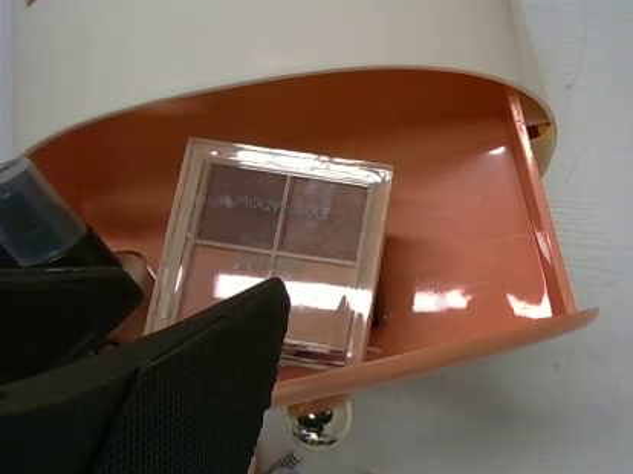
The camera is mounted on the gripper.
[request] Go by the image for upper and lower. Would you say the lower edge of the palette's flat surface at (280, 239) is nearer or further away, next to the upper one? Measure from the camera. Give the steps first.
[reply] Normal (right, down, forward): (-0.26, -0.17, -0.95)
Result: Nearer.
